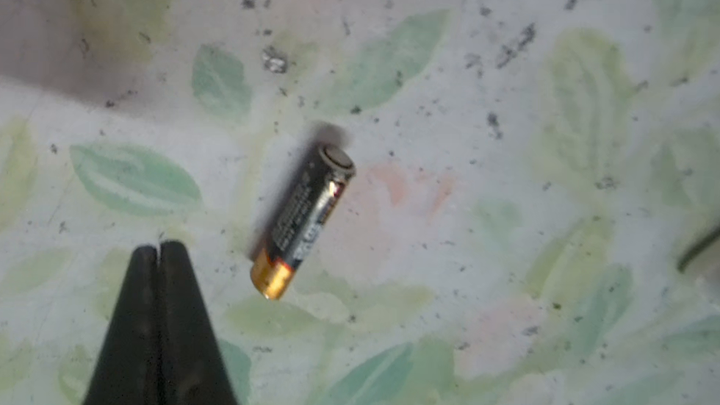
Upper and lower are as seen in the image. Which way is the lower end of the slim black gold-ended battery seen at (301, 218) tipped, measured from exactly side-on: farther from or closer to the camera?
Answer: Farther.
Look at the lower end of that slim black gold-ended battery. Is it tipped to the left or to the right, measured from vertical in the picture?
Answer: Left.
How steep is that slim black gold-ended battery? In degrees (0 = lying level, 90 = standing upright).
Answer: 2 degrees.
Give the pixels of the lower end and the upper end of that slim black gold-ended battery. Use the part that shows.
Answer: (259, 291) and (341, 149)
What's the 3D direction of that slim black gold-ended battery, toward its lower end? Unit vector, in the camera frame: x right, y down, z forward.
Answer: [-0.52, 0.75, 0.42]
